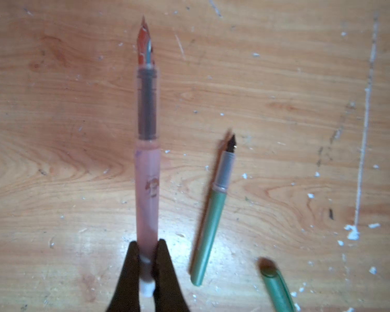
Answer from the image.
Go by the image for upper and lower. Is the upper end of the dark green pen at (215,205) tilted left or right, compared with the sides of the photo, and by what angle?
14° right
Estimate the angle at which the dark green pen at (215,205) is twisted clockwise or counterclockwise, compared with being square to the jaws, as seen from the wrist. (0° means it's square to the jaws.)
13° clockwise
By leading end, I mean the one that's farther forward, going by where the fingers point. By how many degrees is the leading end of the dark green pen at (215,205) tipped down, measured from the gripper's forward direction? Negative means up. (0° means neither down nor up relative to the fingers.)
-69
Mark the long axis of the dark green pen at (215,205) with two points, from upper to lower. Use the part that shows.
(234,134) and (195,285)
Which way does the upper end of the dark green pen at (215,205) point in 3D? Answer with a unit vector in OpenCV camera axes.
(0.24, -0.97, -0.06)
